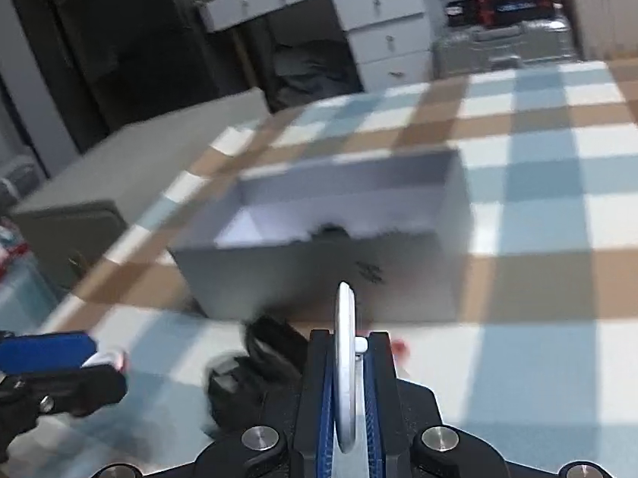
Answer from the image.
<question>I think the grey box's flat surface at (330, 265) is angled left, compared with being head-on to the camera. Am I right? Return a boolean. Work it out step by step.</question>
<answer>Normal (right, down, forward): x=-0.35, y=0.57, z=-0.74
Result: True</answer>
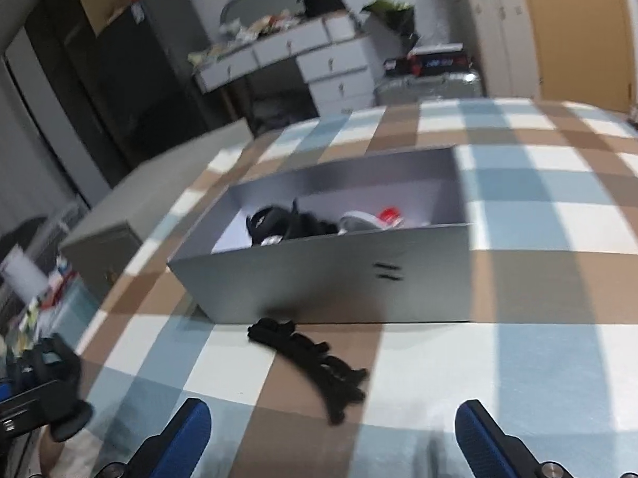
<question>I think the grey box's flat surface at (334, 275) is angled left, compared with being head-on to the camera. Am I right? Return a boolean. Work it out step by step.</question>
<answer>Normal (right, down, forward): x=-0.26, y=0.61, z=-0.75
Result: True</answer>
